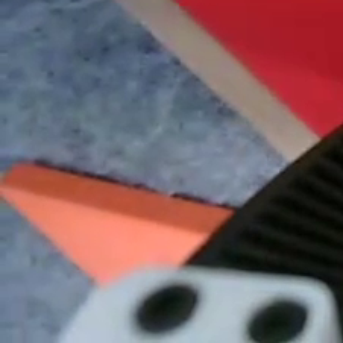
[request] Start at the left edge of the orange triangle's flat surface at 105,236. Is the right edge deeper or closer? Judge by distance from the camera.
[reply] closer
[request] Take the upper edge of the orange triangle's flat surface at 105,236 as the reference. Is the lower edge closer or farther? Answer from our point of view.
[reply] farther
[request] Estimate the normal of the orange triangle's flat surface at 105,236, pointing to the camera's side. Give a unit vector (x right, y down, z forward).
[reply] x=-0.38, y=0.65, z=-0.65
